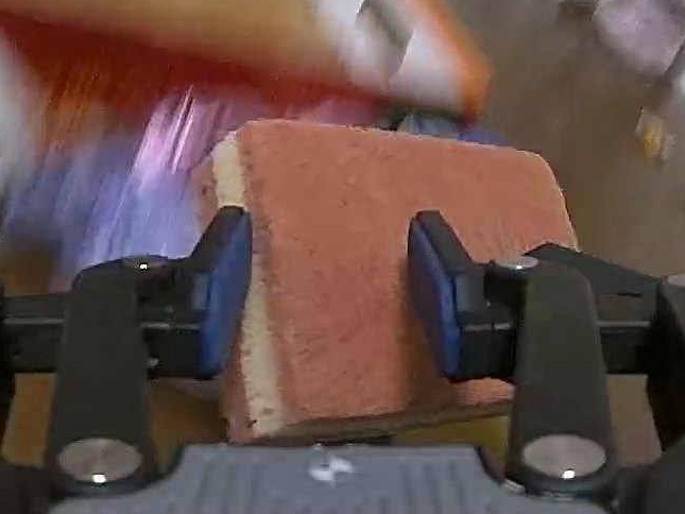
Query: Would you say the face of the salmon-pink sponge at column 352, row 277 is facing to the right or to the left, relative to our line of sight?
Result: Right
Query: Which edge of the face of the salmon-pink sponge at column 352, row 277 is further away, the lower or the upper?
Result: Upper
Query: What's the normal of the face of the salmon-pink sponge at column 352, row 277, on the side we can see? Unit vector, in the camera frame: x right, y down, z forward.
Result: x=0.53, y=-0.35, z=-0.77
